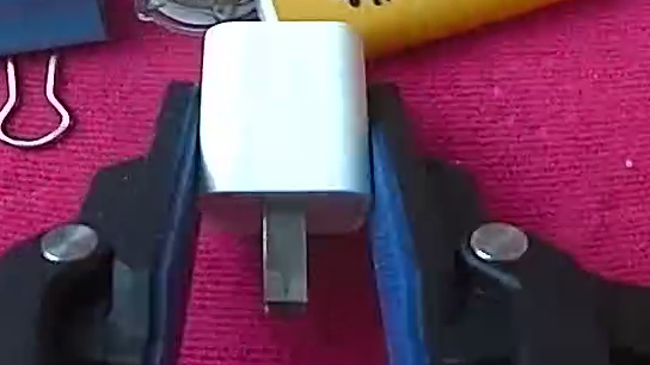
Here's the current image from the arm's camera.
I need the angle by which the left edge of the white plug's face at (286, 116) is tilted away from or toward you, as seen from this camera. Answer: 0 deg
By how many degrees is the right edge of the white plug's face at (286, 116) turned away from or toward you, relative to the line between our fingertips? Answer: 0 deg
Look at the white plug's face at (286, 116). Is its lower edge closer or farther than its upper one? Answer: Closer
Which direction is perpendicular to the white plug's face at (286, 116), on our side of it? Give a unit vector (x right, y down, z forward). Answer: (0.05, -0.35, -0.93)
